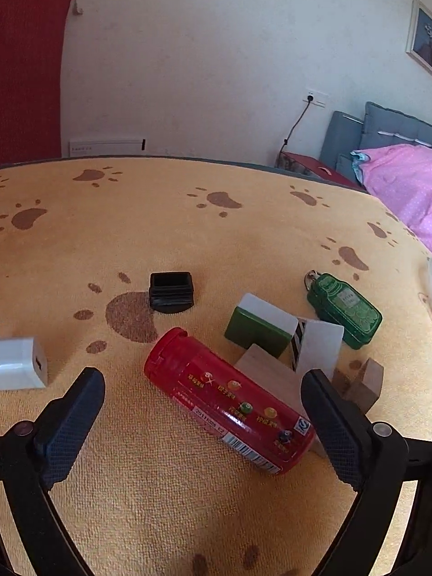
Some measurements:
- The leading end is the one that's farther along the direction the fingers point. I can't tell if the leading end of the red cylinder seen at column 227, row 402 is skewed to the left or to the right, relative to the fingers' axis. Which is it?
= left
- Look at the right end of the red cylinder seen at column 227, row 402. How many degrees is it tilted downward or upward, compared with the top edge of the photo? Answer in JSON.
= {"direction": "down", "degrees": 40}
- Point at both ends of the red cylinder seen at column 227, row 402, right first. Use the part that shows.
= column 299, row 459 and column 157, row 341
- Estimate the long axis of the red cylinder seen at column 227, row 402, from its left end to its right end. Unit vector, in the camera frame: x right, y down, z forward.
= x=0.76, y=0.56, z=-0.33
